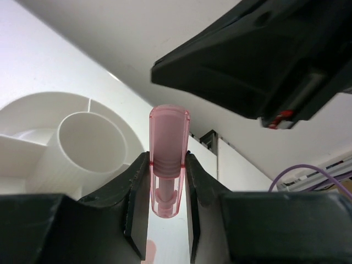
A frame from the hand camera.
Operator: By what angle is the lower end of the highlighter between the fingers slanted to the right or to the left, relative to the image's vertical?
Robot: 3 deg to the left
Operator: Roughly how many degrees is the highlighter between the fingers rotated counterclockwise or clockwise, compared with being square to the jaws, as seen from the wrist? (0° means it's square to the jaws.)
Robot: 5 deg clockwise
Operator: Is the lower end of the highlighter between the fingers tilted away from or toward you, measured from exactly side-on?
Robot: away from me
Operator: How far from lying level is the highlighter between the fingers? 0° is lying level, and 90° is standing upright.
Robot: 47 deg
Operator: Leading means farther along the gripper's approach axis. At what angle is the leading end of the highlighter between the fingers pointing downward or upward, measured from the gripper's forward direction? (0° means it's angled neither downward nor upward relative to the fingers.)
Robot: 60 deg upward
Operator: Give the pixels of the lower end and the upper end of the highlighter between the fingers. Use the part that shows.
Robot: x=164, y=218 and x=170, y=105
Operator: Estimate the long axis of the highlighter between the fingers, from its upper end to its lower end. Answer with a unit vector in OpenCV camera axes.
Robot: [-0.06, 0.94, 0.33]
